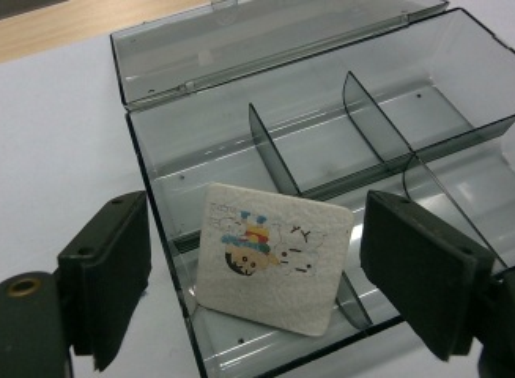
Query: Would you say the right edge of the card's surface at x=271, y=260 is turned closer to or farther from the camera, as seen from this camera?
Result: Closer to the camera.
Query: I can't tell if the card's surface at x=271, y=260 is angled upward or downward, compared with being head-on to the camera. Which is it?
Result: Downward.
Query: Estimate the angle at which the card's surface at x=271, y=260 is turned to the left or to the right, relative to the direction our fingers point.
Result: To the left by 17 deg.
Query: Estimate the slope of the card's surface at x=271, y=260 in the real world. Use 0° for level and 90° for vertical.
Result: 44 deg.
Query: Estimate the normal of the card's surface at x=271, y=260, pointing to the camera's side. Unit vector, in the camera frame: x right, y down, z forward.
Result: [-0.21, 0.23, -0.95]
